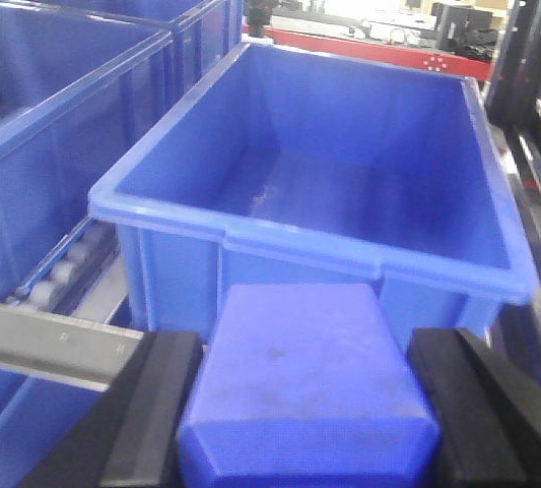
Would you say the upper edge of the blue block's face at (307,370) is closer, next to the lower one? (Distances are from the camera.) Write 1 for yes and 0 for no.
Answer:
0
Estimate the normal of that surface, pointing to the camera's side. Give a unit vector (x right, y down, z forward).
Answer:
x=0.01, y=-0.92, z=-0.40
